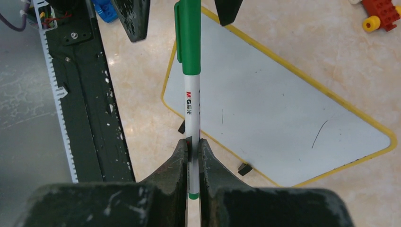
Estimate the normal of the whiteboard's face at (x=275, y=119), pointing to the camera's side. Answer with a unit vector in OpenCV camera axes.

[-0.50, 0.61, -0.61]

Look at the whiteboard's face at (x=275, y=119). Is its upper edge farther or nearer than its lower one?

Nearer

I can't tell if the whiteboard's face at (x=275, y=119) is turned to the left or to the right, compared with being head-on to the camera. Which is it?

Left

